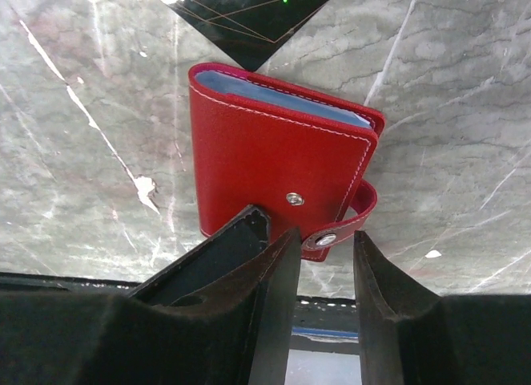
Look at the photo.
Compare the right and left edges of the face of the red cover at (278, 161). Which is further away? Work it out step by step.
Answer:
Normal (right, down, forward): (-0.24, 0.76, -0.60)
Result: the left edge
